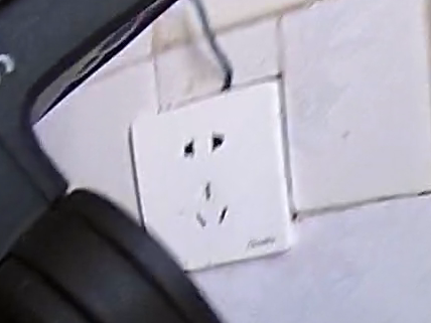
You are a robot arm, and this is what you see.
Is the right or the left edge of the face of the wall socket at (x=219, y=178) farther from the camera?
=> left
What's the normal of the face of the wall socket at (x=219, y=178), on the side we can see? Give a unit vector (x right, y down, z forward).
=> x=-0.48, y=0.11, z=-0.87
